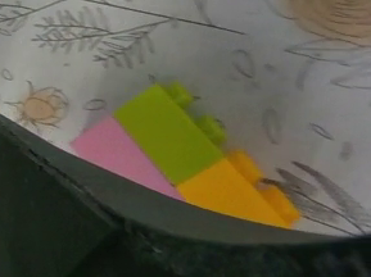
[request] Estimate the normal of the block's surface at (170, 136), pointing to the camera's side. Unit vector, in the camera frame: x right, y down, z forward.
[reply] x=0.00, y=0.09, z=-1.00
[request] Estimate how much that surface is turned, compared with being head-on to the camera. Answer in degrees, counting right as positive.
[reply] -1
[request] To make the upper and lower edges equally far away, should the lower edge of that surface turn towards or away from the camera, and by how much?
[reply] Turn it 5° towards the camera
